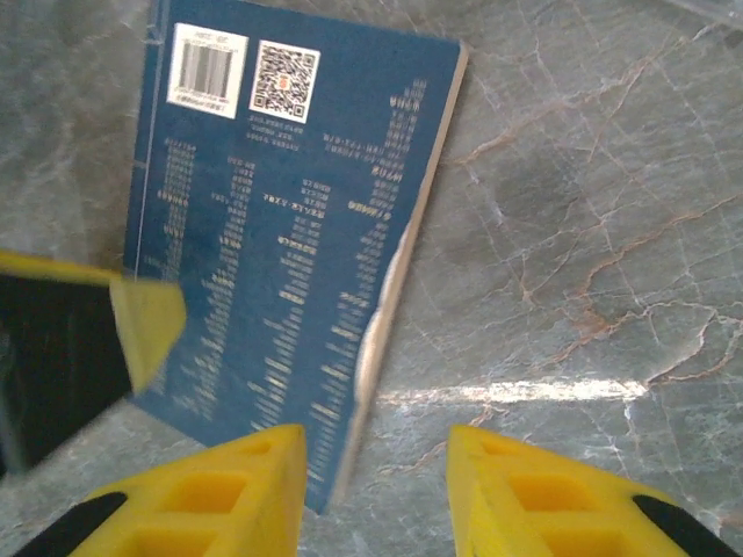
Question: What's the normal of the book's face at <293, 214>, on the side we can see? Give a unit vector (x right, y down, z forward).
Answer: (-0.26, 0.20, -0.94)

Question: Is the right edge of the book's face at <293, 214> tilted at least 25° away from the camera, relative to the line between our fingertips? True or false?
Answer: False

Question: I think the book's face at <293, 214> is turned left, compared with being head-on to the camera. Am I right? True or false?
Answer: True

